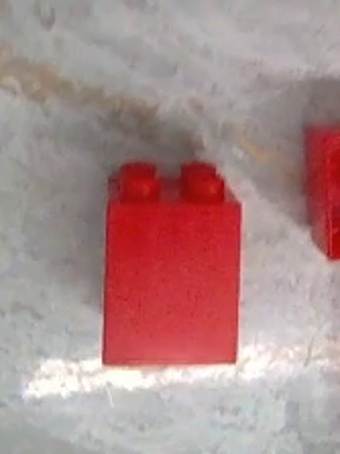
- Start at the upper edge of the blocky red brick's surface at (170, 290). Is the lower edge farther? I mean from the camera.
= Yes.
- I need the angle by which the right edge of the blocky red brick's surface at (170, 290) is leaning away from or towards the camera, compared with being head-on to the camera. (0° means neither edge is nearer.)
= Away from the camera by 4 deg.
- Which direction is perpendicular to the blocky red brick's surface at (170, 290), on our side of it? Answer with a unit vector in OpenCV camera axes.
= [0.06, 0.25, -0.97]
